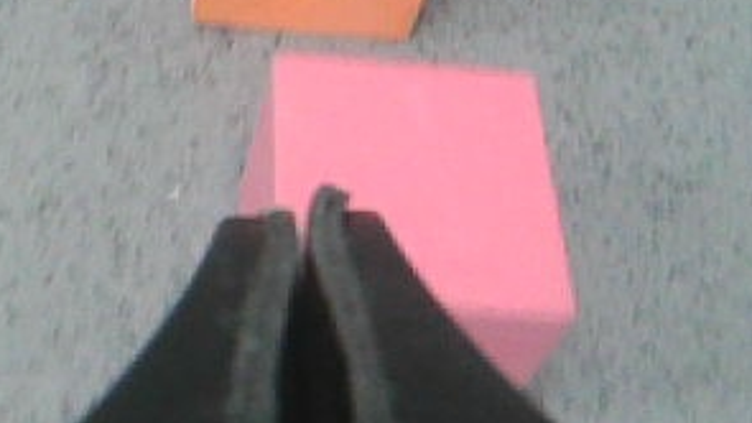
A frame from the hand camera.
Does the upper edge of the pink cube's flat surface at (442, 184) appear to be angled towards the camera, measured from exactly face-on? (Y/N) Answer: N
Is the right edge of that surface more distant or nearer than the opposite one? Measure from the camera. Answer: more distant
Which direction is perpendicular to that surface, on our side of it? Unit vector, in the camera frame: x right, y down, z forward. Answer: x=0.19, y=-0.51, z=-0.84
